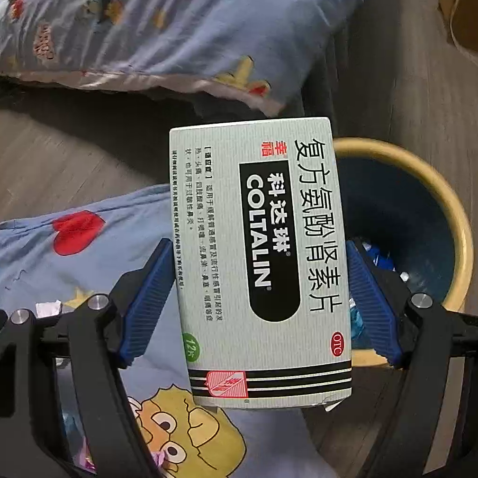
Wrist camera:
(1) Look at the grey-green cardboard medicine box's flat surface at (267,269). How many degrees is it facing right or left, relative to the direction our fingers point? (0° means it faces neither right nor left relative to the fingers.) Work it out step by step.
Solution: Normal (right, down, forward): [-0.10, 0.02, -0.99]
Fingers: [0.06, -0.47, 0.88]
Result: Left by 2 degrees
